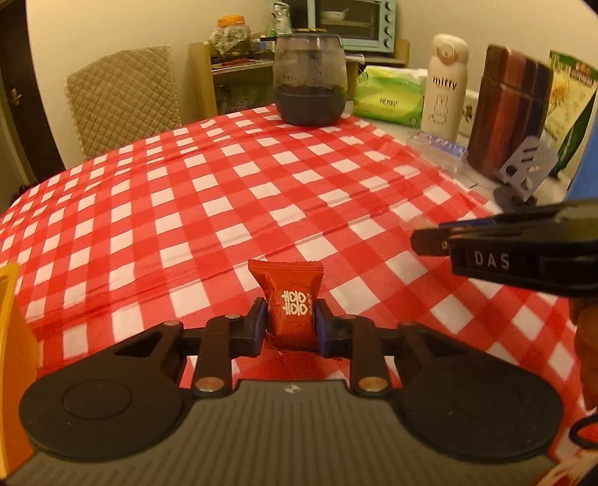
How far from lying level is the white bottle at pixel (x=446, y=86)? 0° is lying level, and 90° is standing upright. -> 89 degrees
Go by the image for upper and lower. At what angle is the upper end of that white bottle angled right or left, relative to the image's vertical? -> right by 8 degrees
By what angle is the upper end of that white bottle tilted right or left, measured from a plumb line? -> left by 1 degree
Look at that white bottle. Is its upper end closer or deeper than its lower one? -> closer
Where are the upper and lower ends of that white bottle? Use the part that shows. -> (x=451, y=35) and (x=437, y=137)
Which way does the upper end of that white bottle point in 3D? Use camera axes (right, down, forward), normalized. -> (-0.03, -0.71, -0.70)
